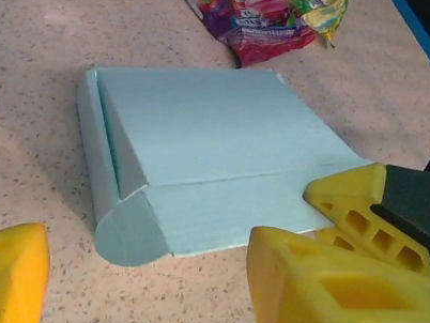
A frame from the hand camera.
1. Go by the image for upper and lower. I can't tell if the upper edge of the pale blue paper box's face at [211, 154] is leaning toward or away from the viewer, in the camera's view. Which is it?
Away from the viewer.
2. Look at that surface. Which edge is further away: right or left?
The right edge.
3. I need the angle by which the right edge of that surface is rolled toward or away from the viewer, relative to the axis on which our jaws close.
Away from the viewer by 13 deg.
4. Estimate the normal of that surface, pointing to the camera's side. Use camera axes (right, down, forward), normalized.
x=0.31, y=-0.72, z=-0.62
